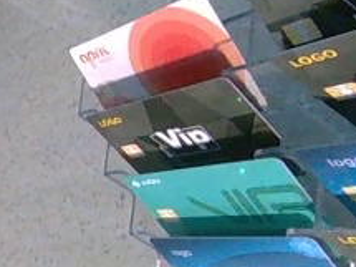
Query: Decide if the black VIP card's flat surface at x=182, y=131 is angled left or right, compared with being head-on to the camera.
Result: left
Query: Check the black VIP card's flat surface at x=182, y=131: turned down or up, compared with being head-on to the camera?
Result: down
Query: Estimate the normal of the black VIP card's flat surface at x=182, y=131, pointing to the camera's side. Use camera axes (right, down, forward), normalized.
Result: x=-0.43, y=0.70, z=-0.57
